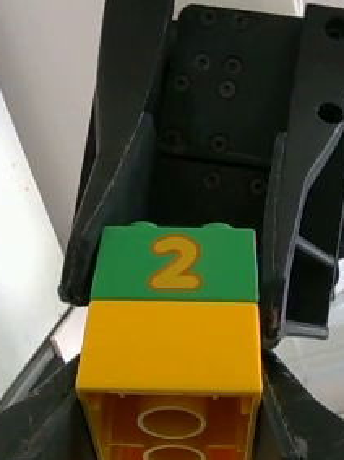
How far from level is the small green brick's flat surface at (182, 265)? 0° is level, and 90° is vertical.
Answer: 74 deg
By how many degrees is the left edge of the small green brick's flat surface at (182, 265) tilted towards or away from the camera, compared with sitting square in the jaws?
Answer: 1 deg towards the camera
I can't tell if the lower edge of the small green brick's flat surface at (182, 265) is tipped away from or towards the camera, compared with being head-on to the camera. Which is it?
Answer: towards the camera
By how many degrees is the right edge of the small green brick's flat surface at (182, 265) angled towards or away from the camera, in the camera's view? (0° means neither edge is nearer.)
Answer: 2 deg towards the camera
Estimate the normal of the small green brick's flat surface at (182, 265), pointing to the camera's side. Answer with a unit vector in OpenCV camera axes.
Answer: (-0.04, -0.70, -0.71)
